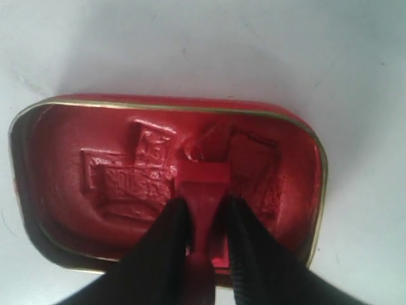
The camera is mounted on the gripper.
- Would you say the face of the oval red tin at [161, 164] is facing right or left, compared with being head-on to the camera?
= Left
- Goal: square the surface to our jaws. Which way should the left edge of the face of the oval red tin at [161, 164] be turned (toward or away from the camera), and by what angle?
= Turn it 8° toward the camera
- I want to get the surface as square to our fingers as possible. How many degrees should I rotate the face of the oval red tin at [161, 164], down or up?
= Turn it 4° down
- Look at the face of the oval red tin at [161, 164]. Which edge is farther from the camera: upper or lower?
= The lower edge
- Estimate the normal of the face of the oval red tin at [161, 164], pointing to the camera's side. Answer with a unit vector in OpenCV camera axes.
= (-0.14, 0.32, -0.94)
